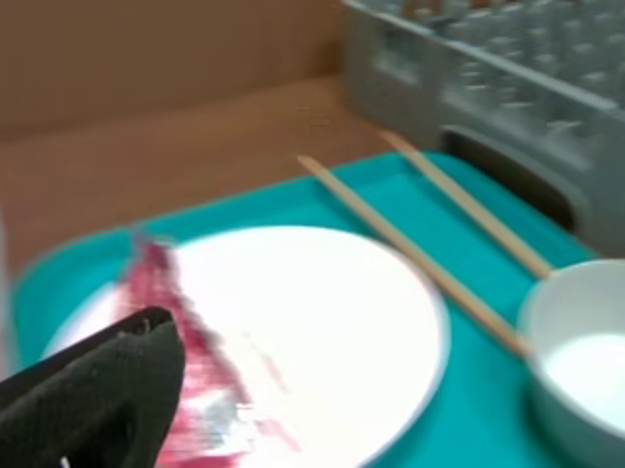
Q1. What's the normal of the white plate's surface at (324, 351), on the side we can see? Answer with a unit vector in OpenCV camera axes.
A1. x=-0.09, y=-0.80, z=-0.59

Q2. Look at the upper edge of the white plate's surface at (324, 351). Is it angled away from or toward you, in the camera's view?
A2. away

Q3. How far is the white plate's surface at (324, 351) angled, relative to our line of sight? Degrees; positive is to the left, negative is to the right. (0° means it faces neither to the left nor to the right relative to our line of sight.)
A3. 7

